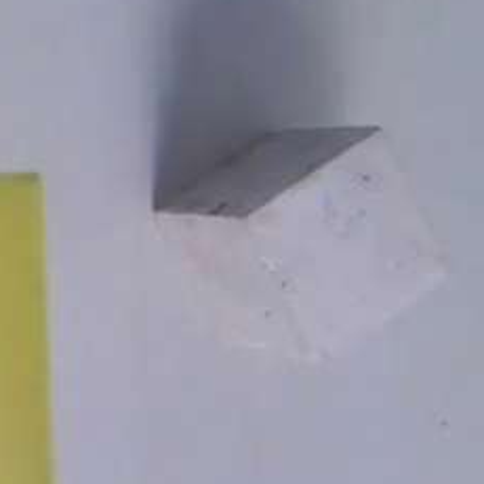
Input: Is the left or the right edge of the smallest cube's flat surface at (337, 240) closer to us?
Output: left
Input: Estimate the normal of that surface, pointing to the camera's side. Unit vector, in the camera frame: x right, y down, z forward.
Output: (0.55, 0.08, -0.83)
